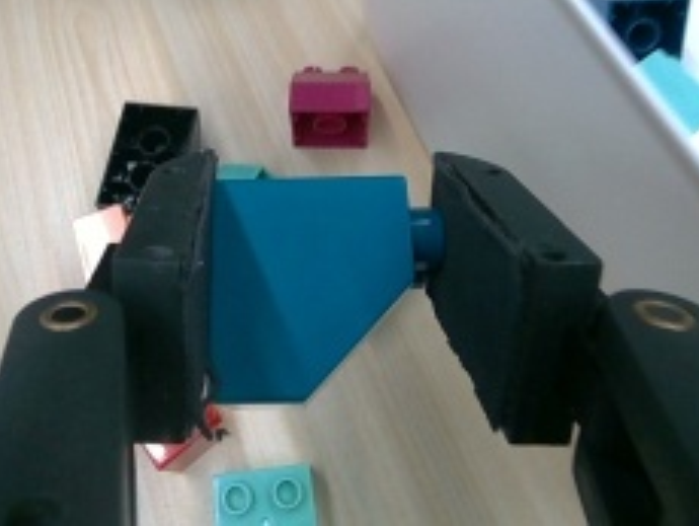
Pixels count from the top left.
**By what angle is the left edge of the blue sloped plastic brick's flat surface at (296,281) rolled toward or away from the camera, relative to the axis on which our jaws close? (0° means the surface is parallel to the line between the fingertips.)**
Away by 2 degrees.

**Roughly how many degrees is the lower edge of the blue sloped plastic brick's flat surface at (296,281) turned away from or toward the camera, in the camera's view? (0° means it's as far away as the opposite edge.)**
0 degrees.

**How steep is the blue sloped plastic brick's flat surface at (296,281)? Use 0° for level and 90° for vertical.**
17 degrees.

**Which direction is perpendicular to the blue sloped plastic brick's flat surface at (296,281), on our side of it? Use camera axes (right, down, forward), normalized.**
(0.10, -0.02, -0.99)

